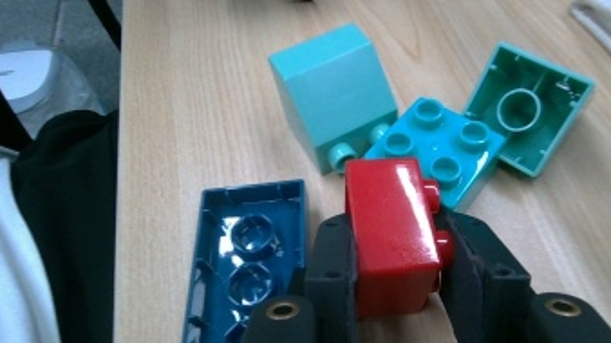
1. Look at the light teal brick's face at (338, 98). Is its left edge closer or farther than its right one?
Closer
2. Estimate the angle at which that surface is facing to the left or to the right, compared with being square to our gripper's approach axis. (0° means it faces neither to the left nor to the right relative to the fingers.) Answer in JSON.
{"direction": "right", "degrees": 18}
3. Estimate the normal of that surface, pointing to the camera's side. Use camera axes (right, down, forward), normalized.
x=0.16, y=0.08, z=-0.98
